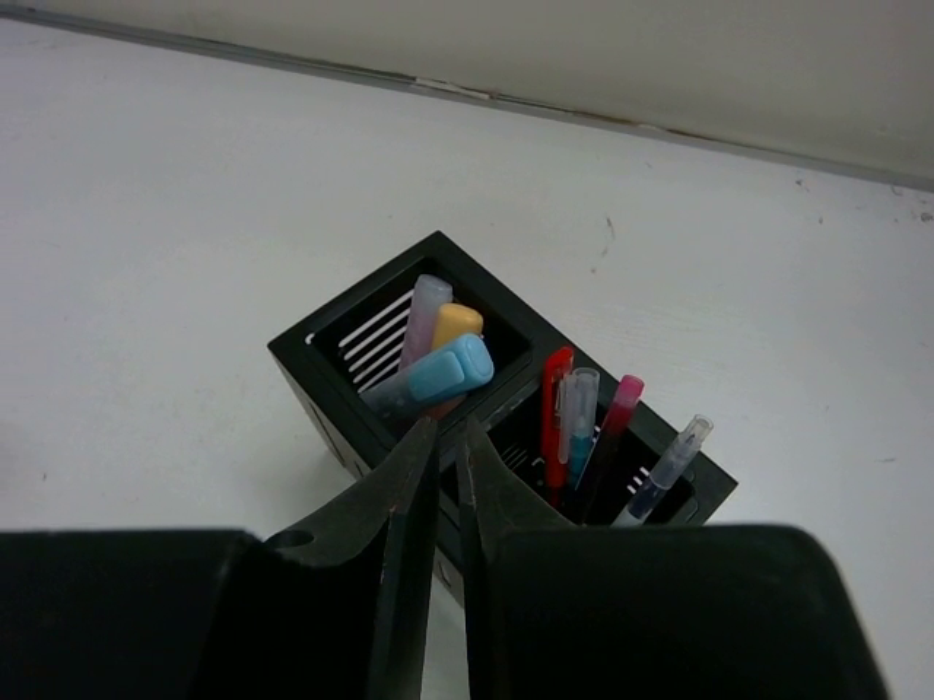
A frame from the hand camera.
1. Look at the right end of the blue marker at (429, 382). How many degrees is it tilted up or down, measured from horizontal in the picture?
Up by 27°
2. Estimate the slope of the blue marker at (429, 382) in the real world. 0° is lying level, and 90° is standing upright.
51°
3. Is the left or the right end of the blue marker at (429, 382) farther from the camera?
Left
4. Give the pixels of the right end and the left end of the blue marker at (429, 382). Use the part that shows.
(488, 352) and (369, 412)
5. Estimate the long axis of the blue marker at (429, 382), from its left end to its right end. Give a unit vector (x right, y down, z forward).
x=0.60, y=-0.32, z=-0.73
